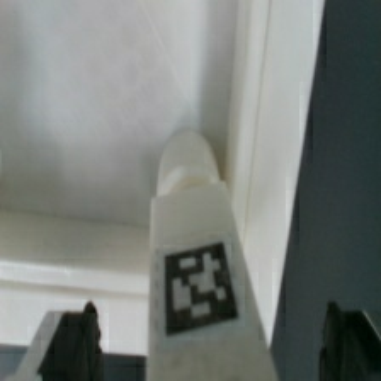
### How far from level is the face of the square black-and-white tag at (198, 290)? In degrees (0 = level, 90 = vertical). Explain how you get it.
Normal (right, down, forward): x=-0.09, y=-0.85, z=-0.52
Up: x=0.04, y=0.46, z=-0.89
Result: 86°

